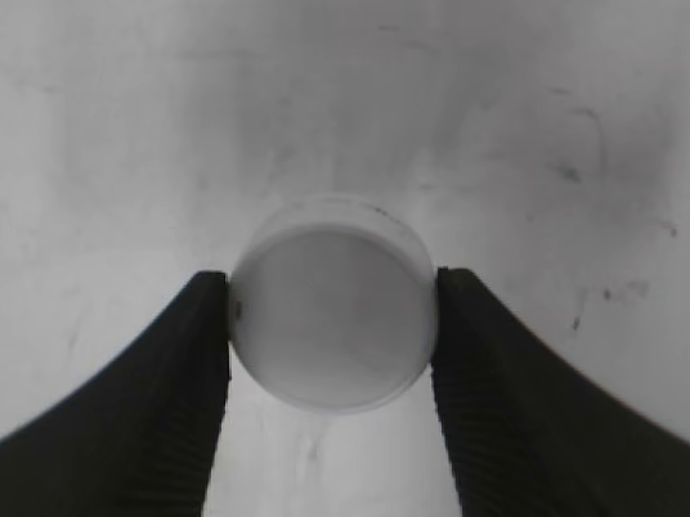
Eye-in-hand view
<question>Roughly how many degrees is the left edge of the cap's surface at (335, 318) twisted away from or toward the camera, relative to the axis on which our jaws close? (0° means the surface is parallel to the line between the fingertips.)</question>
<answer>away by 4 degrees</answer>
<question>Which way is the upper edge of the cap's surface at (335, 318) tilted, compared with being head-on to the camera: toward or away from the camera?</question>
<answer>toward</answer>
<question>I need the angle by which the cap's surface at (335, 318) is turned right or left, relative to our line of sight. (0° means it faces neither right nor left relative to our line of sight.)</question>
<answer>left by 3 degrees</answer>
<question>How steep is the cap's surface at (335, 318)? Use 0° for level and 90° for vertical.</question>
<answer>5 degrees</answer>
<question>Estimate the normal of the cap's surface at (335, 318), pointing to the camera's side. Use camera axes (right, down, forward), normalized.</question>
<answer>[-0.03, 0.26, -0.96]</answer>
